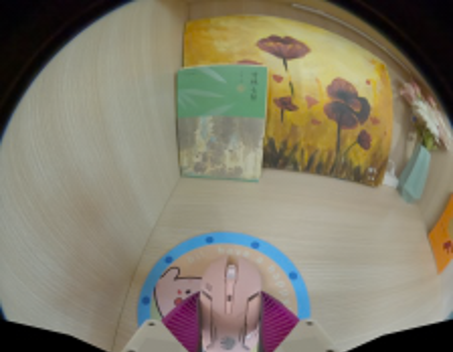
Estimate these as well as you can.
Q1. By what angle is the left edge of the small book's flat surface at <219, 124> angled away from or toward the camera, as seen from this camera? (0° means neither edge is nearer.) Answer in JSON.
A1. {"direction": "away", "degrees": 12}

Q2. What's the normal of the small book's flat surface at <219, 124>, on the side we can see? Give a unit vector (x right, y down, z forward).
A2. x=-0.17, y=0.36, z=-0.92

